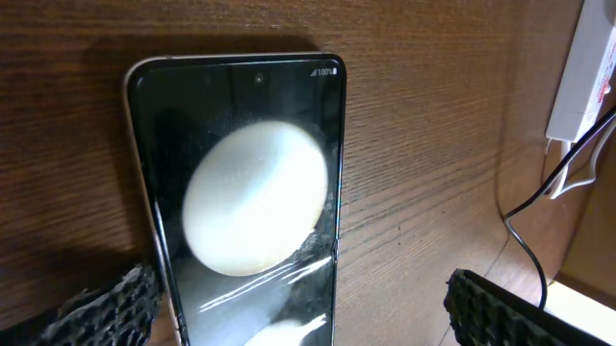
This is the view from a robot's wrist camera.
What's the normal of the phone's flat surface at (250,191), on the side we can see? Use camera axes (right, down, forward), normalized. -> x=0.61, y=0.31, z=-0.73
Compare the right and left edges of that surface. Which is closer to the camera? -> left
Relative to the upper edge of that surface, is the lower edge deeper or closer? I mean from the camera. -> deeper
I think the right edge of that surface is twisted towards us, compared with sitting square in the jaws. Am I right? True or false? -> false
